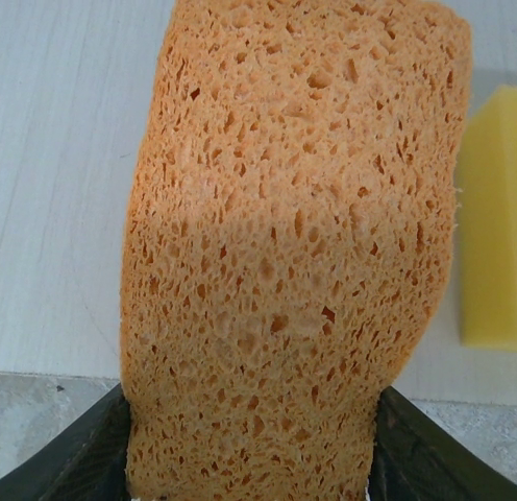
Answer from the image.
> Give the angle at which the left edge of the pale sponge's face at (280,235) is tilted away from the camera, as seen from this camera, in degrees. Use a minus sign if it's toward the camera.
-3
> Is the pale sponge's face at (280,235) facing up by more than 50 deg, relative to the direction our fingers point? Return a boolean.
false
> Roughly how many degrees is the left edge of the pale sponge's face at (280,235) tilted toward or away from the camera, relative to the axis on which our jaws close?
away from the camera by 1 deg
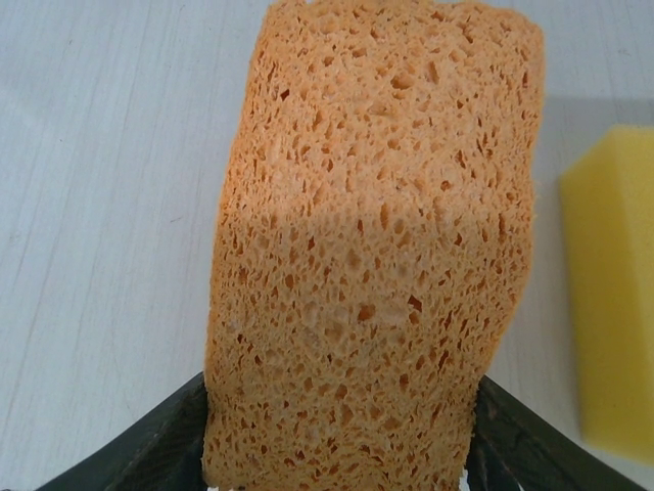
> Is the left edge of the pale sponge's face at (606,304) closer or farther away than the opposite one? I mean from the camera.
farther away
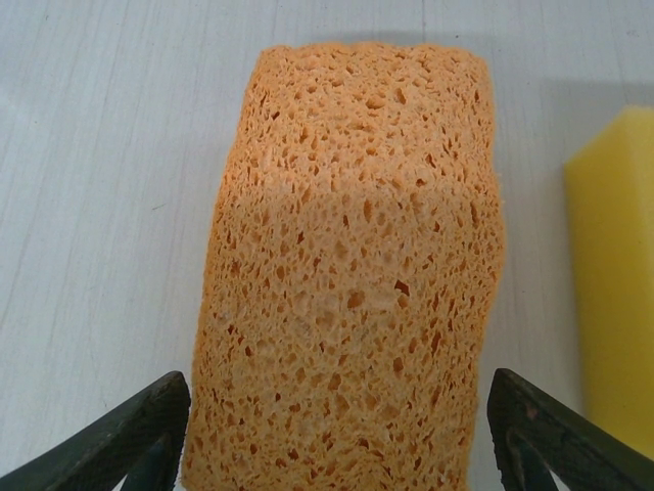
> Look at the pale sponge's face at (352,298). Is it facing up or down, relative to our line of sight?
up
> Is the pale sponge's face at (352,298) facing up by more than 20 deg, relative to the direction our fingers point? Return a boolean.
true
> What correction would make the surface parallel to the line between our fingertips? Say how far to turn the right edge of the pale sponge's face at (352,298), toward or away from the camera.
turn it away from the camera by 1 deg
